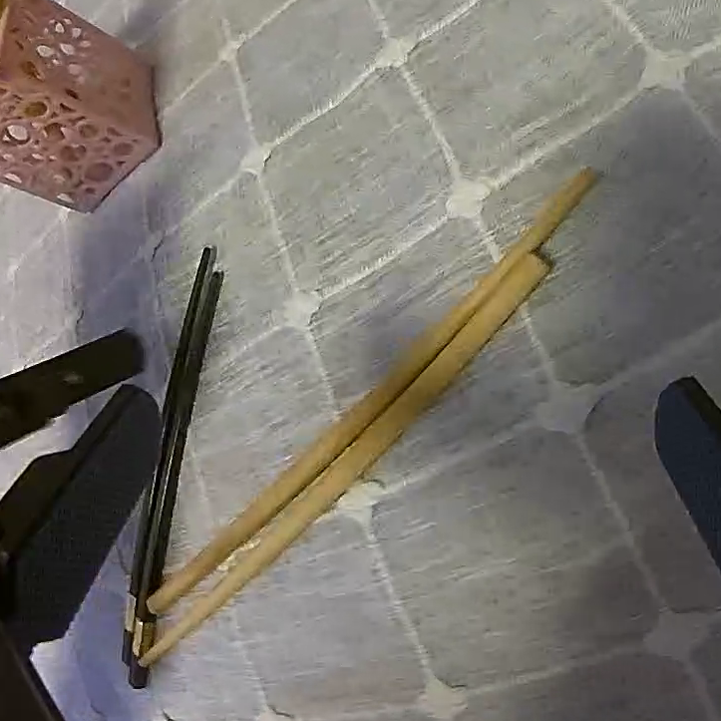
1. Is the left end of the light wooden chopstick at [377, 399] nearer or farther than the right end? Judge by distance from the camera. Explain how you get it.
Ends: left [150, 610]; right [593, 171]
Axis, right to left (right, down, forward): x=-0.65, y=0.68, z=0.35
Result: Farther
